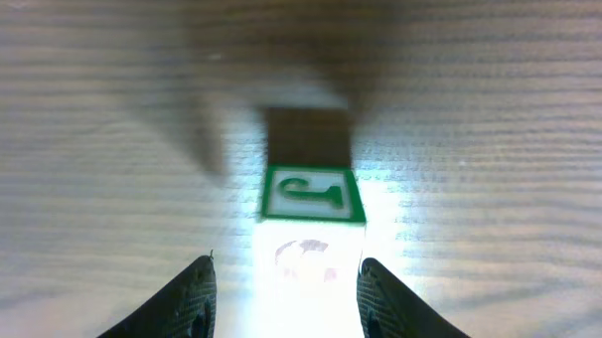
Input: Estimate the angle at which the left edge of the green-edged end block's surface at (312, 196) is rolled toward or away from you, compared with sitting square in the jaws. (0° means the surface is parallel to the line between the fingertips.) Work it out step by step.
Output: Normal (right, down, forward): (0.06, -0.87, -0.50)
Line between the fingertips: (1.00, 0.01, 0.04)
Result: toward by 2 degrees
